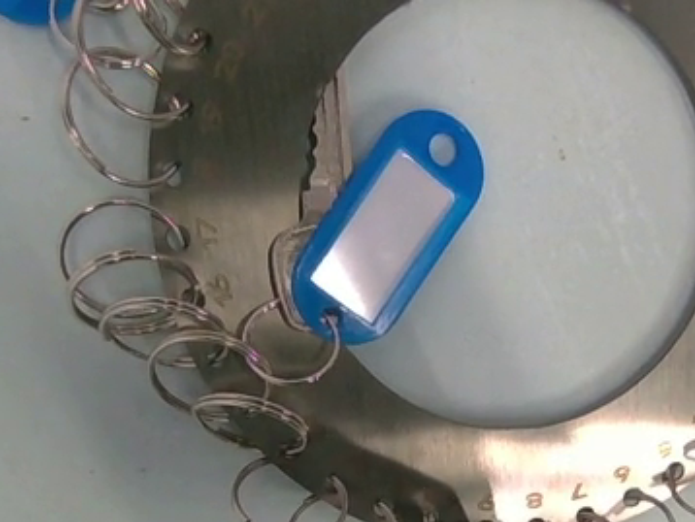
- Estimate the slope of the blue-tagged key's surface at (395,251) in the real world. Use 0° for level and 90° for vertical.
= 3°
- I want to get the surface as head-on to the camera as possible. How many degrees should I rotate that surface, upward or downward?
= turn it downward by 2°
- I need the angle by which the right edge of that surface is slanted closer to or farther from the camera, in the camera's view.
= farther from the camera by 7°
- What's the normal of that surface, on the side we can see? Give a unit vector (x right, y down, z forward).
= (0.06, -0.02, -1.00)
